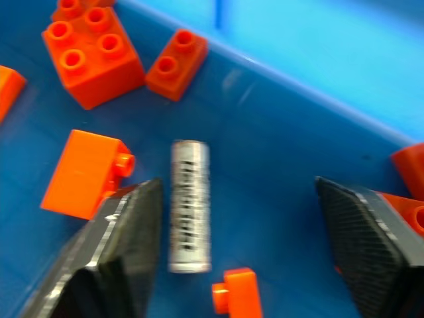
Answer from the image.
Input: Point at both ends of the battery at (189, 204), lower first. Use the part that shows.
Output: (187, 272) and (192, 140)
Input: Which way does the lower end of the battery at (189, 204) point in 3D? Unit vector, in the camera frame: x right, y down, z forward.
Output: x=-0.02, y=0.97, z=-0.23
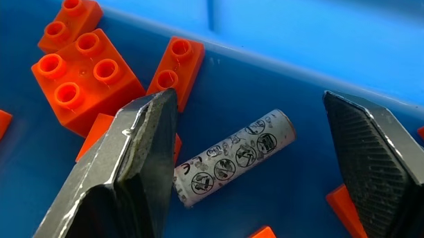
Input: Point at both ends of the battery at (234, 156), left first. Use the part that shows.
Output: (176, 192) and (290, 121)
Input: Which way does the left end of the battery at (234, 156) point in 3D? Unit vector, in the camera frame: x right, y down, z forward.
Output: x=-0.86, y=0.50, z=-0.12
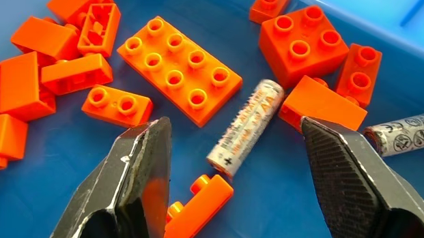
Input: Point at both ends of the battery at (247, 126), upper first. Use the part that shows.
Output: (277, 83) and (217, 170)
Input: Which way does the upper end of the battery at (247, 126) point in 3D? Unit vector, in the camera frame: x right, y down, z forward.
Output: x=0.58, y=-0.78, z=0.24
